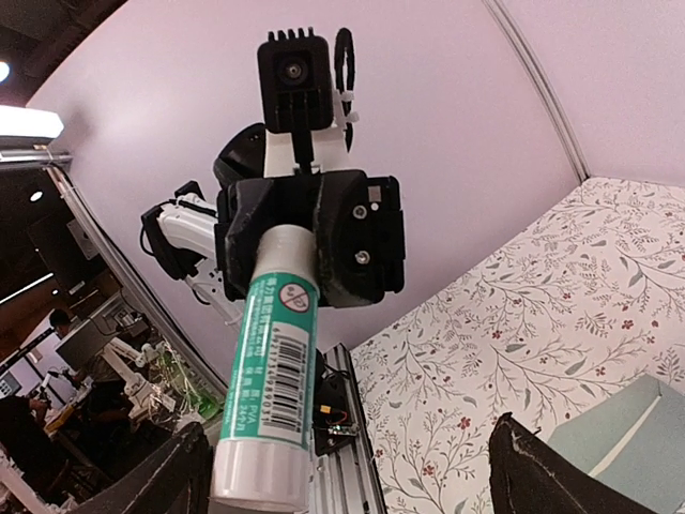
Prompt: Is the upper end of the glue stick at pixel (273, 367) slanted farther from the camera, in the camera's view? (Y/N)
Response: Y

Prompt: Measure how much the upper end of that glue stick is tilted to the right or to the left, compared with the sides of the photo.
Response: 8 degrees right

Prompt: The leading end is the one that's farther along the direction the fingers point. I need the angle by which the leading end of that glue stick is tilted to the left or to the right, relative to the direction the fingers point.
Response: 2 degrees right

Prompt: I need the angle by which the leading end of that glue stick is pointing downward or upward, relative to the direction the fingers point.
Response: 21 degrees up

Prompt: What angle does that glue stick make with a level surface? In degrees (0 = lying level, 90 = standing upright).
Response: 22 degrees

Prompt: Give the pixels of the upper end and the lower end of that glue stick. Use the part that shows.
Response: (295, 226) and (257, 510)

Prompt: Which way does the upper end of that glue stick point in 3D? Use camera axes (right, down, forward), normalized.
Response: x=0.02, y=-0.72, z=0.69

